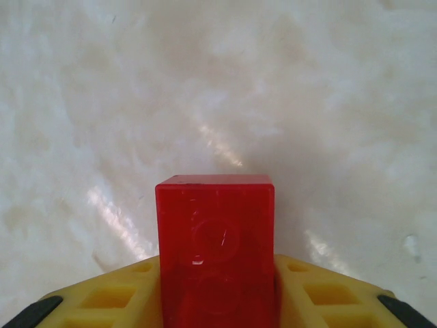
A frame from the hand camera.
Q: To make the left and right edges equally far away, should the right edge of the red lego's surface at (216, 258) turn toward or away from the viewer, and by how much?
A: turn it 2° away from the viewer
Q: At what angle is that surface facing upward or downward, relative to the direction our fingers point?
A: 22° up
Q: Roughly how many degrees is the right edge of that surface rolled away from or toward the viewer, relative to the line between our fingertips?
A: 1° toward
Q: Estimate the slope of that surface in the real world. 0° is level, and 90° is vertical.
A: 9°
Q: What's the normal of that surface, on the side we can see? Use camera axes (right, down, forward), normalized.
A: x=-0.02, y=0.05, z=-1.00
